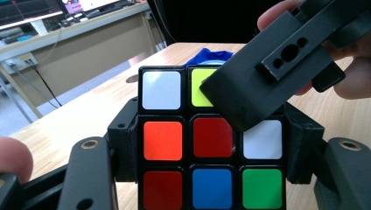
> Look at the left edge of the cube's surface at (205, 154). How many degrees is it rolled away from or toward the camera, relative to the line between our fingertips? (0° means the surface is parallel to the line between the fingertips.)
Away from the camera by 4 deg.
